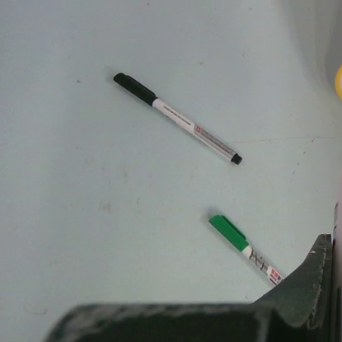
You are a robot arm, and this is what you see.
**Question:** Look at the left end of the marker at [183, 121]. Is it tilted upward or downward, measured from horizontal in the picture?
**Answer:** Up.

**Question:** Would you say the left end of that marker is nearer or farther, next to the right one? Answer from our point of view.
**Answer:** Farther.

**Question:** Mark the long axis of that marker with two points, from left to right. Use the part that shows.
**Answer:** [116, 74] and [240, 161]

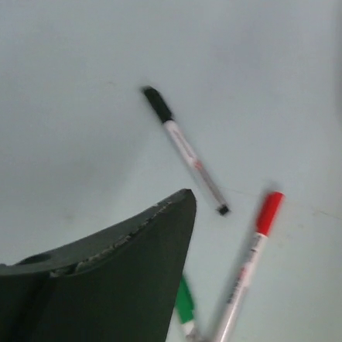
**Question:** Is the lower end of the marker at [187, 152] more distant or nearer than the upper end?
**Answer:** Nearer.

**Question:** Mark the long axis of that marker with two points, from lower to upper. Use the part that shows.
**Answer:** [227, 212] and [144, 86]

